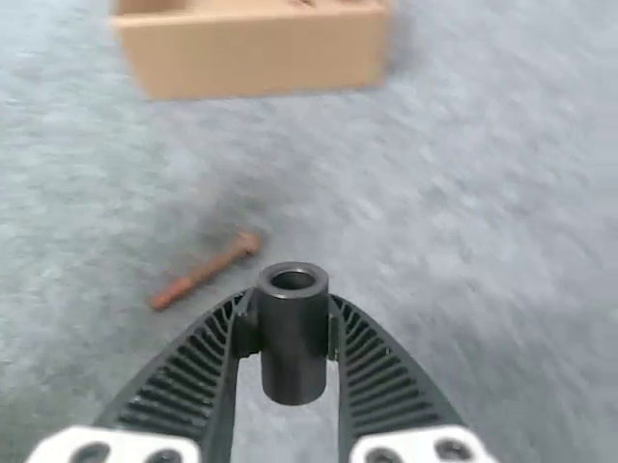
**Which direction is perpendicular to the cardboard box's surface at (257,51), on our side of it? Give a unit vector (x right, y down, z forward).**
x=-0.01, y=0.87, z=-0.49

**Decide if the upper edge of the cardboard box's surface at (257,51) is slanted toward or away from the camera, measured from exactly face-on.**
Toward the camera.

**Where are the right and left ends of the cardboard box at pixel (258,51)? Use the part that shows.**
(389,45) and (118,58)

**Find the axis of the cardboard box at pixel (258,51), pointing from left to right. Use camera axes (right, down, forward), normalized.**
x=1.00, y=-0.03, z=-0.07

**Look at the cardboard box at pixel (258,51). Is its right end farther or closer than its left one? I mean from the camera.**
Closer.

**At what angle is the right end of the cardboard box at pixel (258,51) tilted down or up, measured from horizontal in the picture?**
3 deg up.

